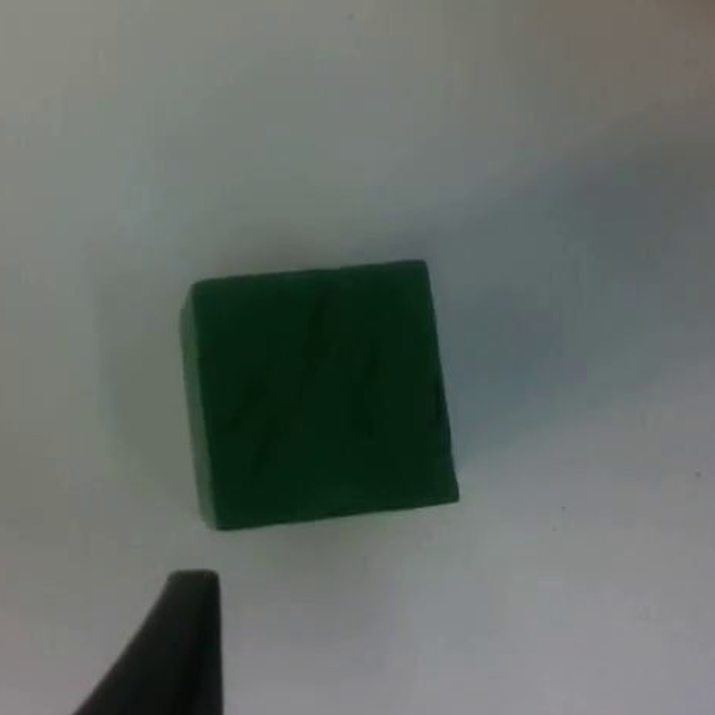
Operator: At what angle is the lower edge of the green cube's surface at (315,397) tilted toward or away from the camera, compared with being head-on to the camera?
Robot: toward the camera by 5 degrees
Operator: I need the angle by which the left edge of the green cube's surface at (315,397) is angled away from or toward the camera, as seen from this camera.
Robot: toward the camera by 8 degrees
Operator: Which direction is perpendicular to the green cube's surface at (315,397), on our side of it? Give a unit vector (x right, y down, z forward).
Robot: [0.18, -0.13, -0.98]
